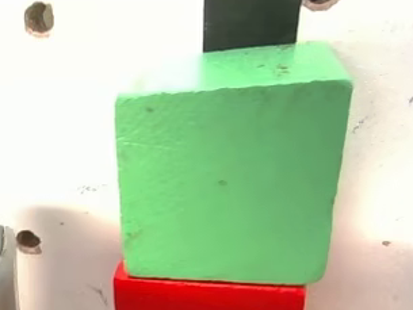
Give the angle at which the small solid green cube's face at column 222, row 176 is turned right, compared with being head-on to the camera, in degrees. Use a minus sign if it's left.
0
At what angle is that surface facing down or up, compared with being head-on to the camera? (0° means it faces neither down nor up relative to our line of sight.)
19 deg down
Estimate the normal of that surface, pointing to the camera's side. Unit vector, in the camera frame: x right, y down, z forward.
[-0.02, 0.29, -0.96]
